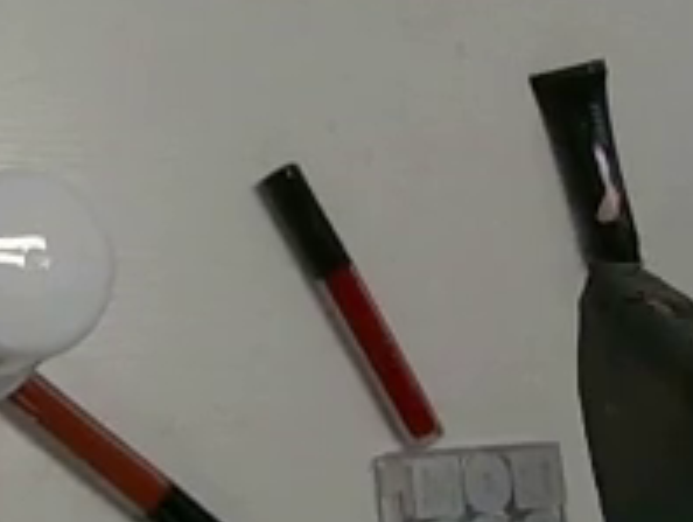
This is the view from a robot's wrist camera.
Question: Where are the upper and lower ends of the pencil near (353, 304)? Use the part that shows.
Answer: (276, 170) and (432, 441)

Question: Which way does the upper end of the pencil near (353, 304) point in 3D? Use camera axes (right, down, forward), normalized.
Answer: x=-0.50, y=-0.86, z=-0.12

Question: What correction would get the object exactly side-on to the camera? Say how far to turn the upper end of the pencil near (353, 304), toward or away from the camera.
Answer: Turn it away from the camera by 9°

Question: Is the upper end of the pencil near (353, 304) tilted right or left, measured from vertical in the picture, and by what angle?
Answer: Left by 30°

